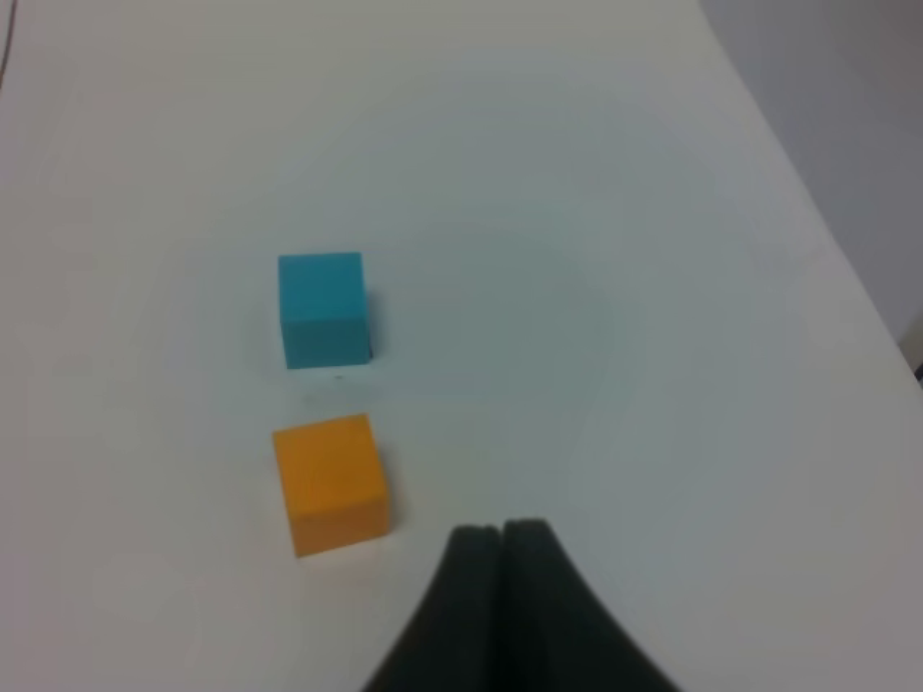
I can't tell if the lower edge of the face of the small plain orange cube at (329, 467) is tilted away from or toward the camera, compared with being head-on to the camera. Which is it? Toward.
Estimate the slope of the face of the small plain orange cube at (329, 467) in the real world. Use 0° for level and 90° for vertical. 2 deg.
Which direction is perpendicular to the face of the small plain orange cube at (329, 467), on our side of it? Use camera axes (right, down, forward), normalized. (0.10, -0.59, -0.80)
